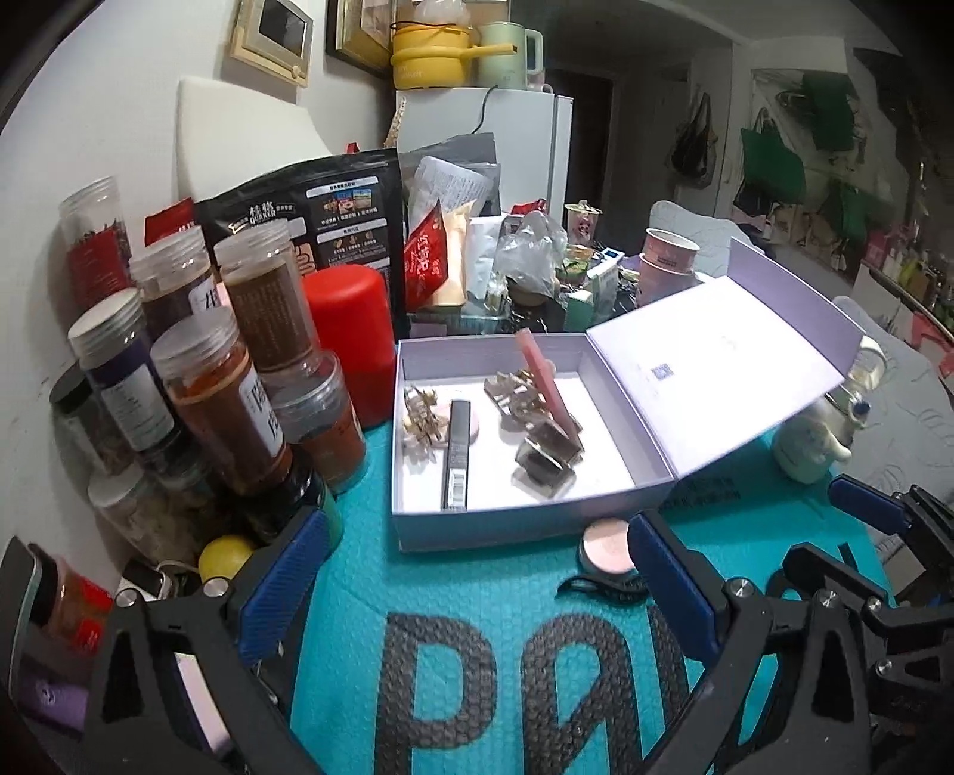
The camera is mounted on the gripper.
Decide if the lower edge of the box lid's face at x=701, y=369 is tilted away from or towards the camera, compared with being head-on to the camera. Towards
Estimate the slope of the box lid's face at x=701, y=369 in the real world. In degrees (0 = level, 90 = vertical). 25°
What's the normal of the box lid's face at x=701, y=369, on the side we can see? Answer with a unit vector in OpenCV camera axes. [-0.39, -0.68, -0.62]
